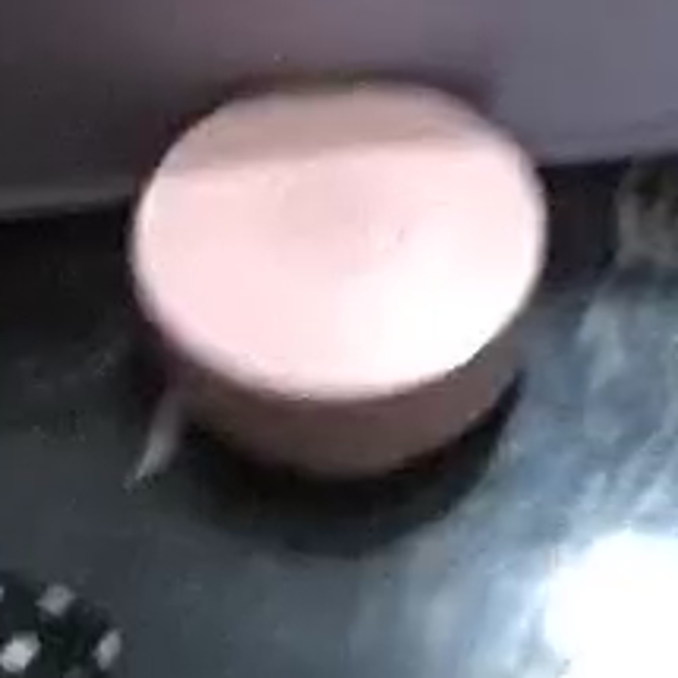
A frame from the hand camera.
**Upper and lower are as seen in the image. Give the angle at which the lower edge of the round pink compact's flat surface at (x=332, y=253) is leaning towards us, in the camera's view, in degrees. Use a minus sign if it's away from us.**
37

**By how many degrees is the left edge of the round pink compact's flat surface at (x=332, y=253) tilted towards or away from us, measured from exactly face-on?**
2° away from us.

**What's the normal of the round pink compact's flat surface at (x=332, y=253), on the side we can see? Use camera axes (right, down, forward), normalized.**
(-0.02, -0.57, -0.82)

